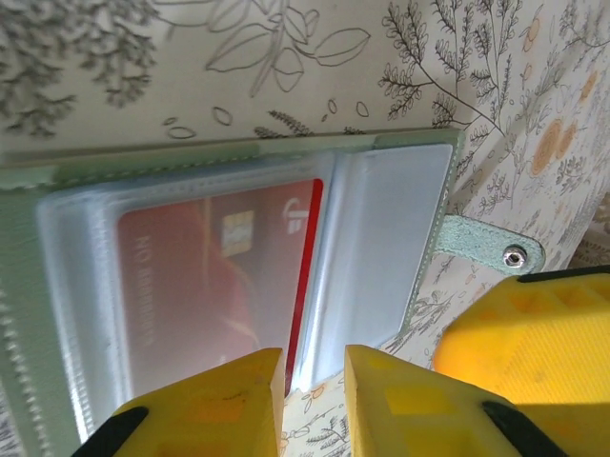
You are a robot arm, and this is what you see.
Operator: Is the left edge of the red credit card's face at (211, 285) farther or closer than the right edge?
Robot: closer
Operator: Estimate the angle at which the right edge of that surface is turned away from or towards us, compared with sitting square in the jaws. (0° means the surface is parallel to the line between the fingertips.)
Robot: 41 degrees away from us
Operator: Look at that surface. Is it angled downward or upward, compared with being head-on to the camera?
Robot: downward
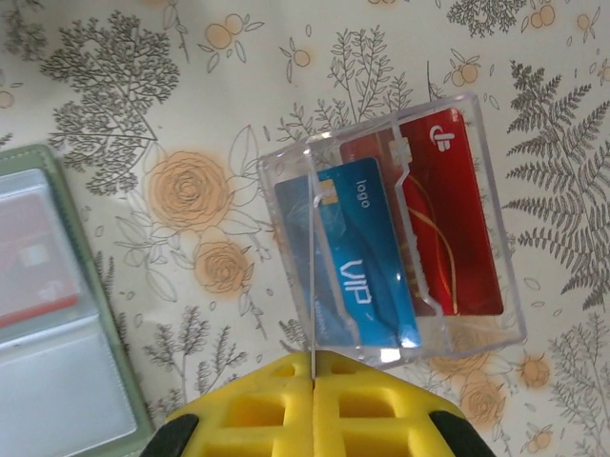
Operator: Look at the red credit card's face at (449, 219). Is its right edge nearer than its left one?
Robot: yes
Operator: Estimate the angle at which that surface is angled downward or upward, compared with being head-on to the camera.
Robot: 13 degrees downward
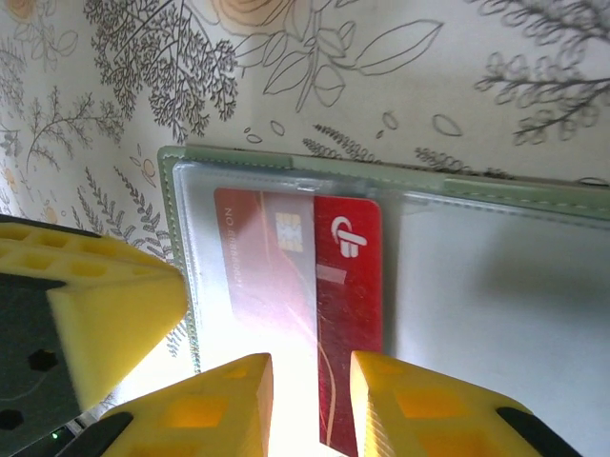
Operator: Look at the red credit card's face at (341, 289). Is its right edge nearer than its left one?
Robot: yes
